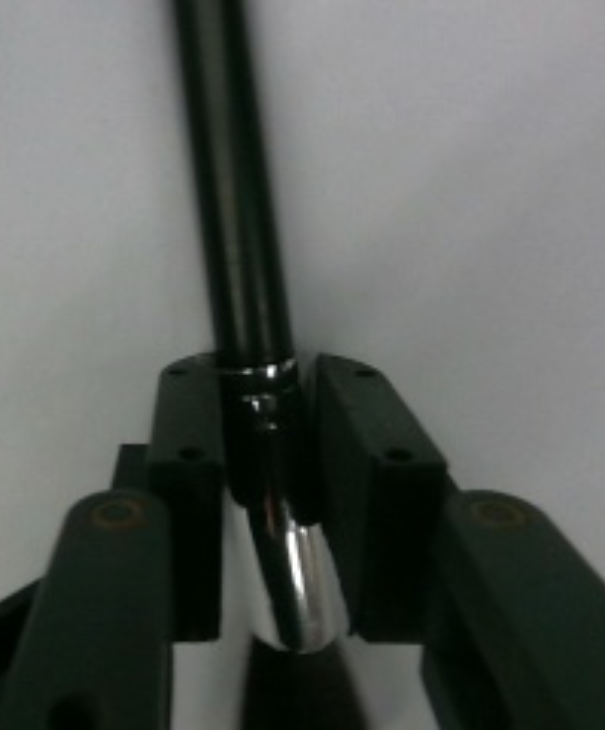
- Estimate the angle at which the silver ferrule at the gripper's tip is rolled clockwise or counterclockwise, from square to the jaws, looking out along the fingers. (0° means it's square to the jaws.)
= 9 degrees counterclockwise.
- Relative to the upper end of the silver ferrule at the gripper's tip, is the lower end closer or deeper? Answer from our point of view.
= Deeper.
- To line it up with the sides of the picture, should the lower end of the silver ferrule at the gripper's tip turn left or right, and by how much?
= Turn it 8 degrees left.
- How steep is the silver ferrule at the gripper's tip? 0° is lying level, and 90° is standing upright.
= 4 degrees.
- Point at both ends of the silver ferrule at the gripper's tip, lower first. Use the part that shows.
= (299, 653) and (260, 364)
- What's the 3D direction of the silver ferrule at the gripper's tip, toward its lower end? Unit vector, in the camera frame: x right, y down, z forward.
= (0.12, 0.97, 0.20)
